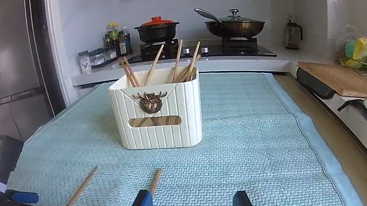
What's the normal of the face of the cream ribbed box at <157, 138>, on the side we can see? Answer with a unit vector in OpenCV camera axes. (-0.07, 0.38, -0.92)
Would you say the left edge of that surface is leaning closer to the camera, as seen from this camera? no
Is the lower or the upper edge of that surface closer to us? upper
